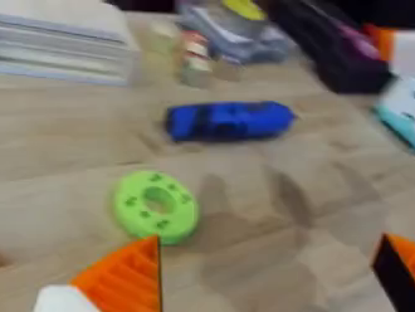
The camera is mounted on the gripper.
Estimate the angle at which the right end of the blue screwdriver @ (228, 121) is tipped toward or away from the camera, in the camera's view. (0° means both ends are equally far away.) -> 40° away.
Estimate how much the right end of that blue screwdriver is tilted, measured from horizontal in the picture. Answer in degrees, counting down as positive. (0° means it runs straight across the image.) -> -2
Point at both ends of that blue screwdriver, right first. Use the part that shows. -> (294, 118) and (165, 124)
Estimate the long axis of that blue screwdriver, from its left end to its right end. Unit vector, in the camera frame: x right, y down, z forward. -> [0.81, -0.06, 0.59]
